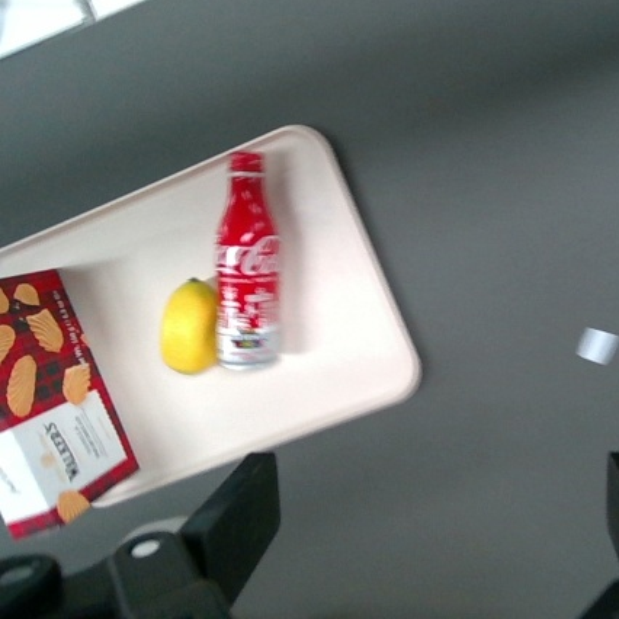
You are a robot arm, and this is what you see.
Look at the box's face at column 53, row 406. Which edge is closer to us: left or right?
the left edge
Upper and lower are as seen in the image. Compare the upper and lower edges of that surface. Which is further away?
the upper edge
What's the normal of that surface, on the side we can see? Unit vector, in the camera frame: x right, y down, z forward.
[0.86, -0.33, -0.39]
